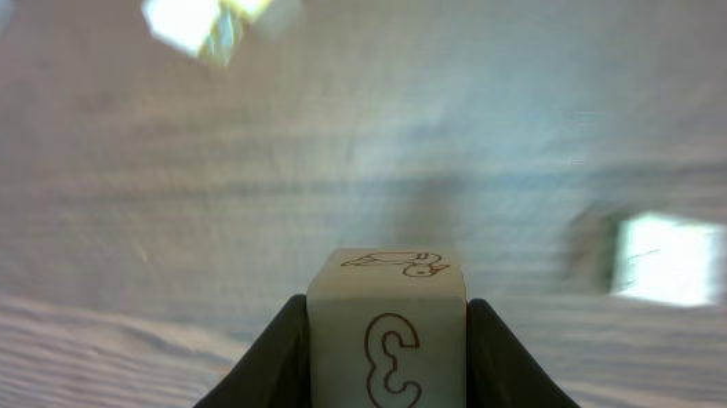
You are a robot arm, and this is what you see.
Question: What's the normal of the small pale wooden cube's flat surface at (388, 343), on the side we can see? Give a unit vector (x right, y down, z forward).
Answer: (-0.12, 0.08, -0.99)

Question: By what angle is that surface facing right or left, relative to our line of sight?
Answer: Left by 4°.

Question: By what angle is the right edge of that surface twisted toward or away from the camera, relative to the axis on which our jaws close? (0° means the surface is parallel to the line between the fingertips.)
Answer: Toward the camera by 2°.

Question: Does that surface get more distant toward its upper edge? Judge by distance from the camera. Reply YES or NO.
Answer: NO

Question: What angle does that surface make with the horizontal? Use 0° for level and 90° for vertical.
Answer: 5°.

